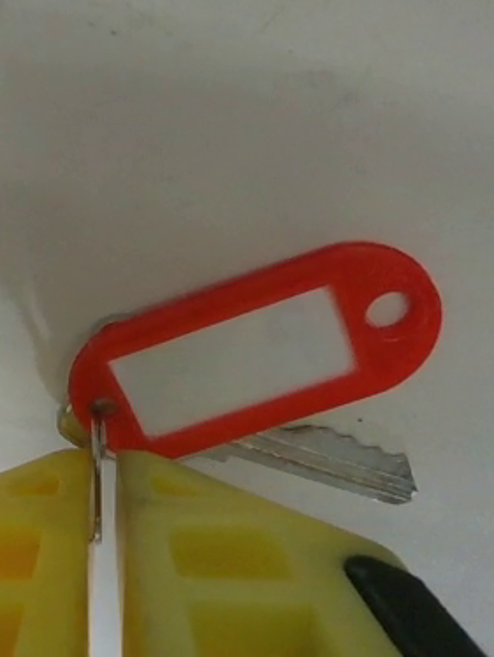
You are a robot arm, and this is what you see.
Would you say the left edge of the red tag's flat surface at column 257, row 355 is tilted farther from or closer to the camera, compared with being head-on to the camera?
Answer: Closer
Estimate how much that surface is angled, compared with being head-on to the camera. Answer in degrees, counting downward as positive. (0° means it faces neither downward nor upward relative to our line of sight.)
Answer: 37
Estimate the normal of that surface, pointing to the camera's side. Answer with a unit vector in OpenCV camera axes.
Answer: x=0.12, y=0.57, z=-0.81
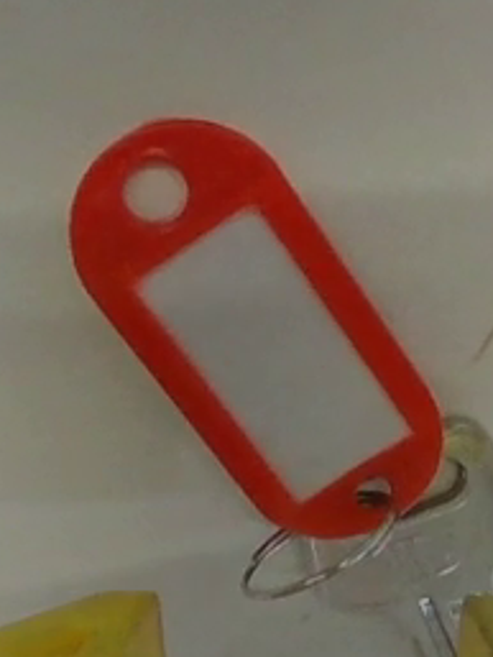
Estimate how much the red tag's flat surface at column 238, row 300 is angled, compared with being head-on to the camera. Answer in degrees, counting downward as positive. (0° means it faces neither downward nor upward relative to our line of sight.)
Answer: 22
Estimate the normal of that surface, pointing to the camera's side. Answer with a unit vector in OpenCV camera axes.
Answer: x=0.02, y=0.41, z=-0.91
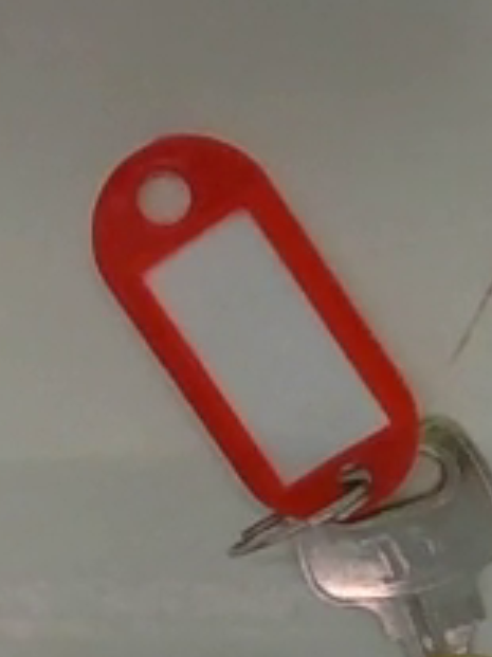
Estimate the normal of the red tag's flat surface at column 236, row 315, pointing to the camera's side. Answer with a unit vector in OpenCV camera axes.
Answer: x=-0.09, y=0.28, z=-0.96
